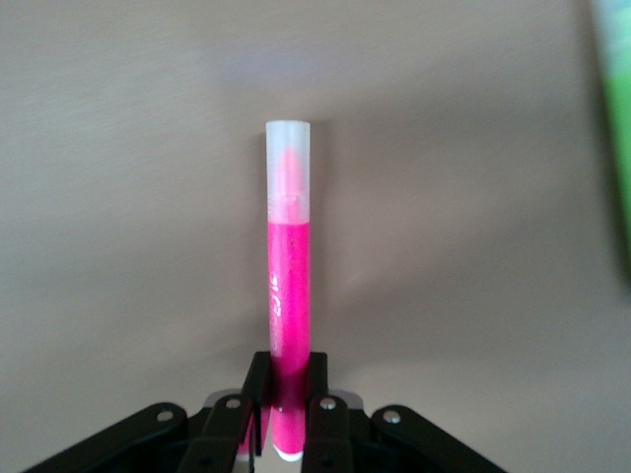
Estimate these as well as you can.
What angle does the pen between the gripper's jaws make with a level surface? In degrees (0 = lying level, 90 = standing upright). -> 9 degrees.
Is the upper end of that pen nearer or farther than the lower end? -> Nearer.
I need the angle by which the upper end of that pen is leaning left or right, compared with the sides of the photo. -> 0 degrees.
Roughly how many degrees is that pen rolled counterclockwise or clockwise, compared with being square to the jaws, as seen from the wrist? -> Clockwise by 1 degree.
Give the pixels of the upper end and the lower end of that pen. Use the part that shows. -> (x=289, y=121) and (x=288, y=460)
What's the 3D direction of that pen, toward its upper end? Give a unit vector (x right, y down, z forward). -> [0.01, -0.99, -0.14]
